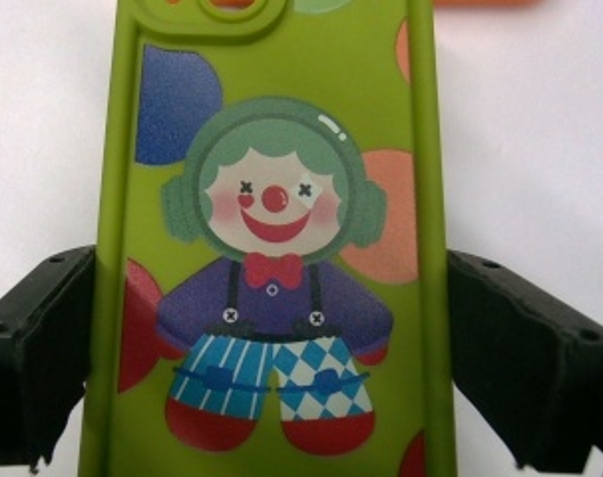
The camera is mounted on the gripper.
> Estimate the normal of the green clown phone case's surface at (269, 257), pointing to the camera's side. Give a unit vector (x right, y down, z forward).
[0.16, -0.18, -0.97]
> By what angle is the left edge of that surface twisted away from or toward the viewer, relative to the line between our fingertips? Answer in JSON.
{"direction": "away", "degrees": 1}
